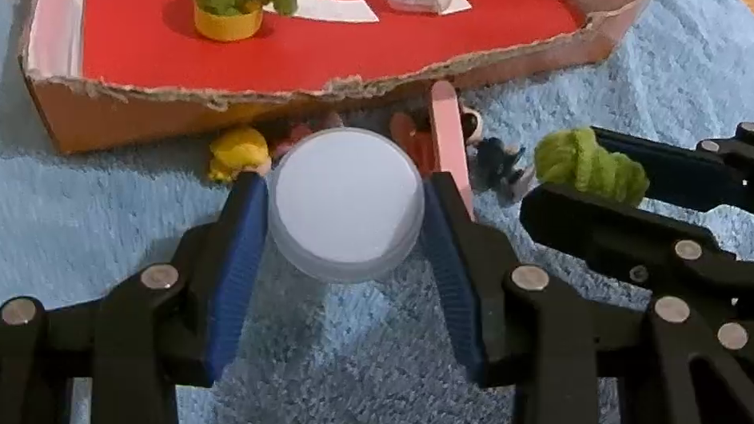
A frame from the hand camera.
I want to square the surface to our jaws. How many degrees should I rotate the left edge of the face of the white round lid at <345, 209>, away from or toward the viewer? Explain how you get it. Normal (right, down, forward): x=0.15, y=-0.30, z=-0.94
Line between the fingertips: x=1.00, y=-0.01, z=0.08
Result: Turn it 4° away from the viewer.
